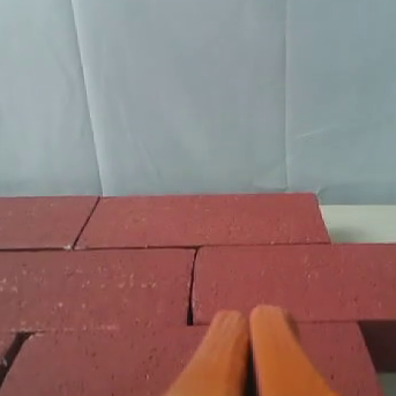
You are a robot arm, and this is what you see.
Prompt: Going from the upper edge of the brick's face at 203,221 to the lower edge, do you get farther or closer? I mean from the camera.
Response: closer

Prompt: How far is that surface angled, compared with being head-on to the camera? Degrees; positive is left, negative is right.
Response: 6

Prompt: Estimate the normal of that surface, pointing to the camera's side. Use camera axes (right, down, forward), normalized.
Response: (-0.05, -0.91, -0.42)

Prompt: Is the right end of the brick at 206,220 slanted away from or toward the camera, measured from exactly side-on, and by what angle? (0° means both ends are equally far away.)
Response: toward by 2°

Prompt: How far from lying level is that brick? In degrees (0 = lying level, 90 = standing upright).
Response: 0°

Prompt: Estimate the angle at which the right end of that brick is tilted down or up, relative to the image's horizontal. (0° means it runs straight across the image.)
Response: up by 2°

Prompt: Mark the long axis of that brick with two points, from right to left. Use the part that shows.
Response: 328,216 and 78,224

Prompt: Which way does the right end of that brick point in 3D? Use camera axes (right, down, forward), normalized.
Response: (1.00, -0.03, -0.05)

